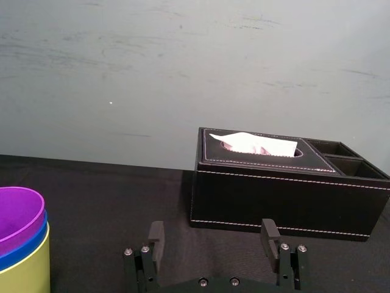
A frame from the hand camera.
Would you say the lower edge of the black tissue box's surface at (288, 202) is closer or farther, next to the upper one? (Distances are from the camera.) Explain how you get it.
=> Normal (right, down, forward): x=-0.03, y=0.42, z=-0.91
Result: farther
